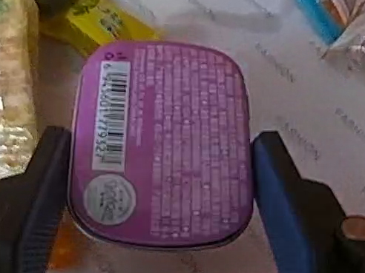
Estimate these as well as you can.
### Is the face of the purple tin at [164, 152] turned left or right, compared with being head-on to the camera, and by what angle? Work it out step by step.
Normal (right, down, forward): x=0.13, y=-0.37, z=-0.92
Result: Right by 6°

